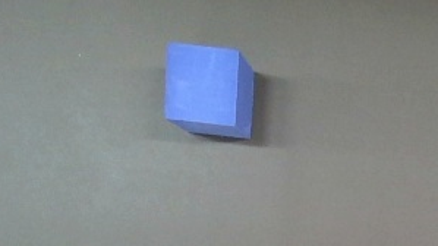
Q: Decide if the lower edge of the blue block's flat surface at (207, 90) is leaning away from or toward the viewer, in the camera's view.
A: toward
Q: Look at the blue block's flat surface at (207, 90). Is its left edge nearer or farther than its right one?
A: farther
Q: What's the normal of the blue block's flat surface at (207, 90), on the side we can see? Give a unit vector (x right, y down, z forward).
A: [-0.24, -0.18, -0.95]
